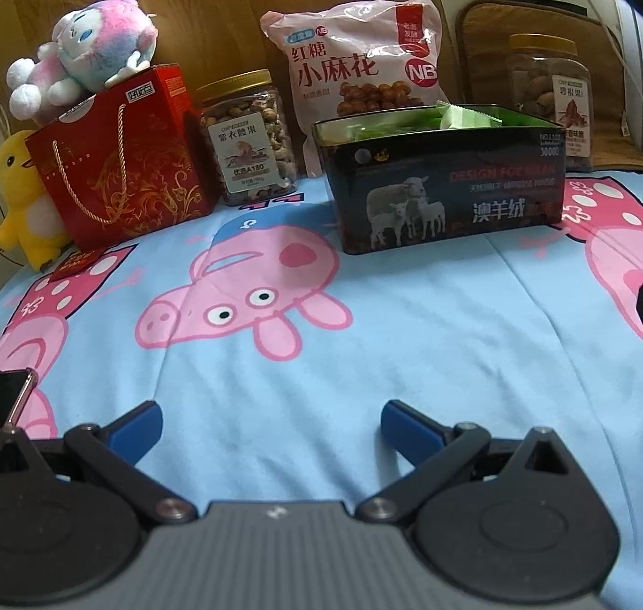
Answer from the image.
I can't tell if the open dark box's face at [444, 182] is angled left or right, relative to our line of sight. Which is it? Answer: right
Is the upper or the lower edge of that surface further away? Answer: lower
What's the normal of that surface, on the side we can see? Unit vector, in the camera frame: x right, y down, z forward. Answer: x=0.07, y=0.60, z=-0.80
